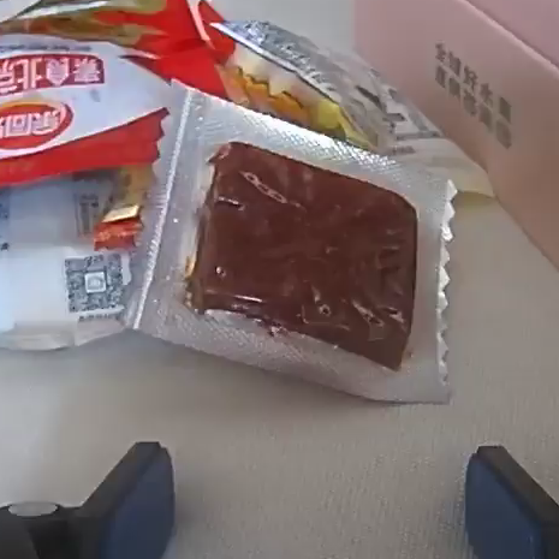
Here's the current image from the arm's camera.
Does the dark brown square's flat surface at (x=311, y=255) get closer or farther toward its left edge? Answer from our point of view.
closer

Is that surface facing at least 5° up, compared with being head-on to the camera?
yes

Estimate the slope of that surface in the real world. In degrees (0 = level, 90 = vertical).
35°

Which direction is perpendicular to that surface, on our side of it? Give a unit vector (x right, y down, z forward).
(0.34, -0.36, -0.87)

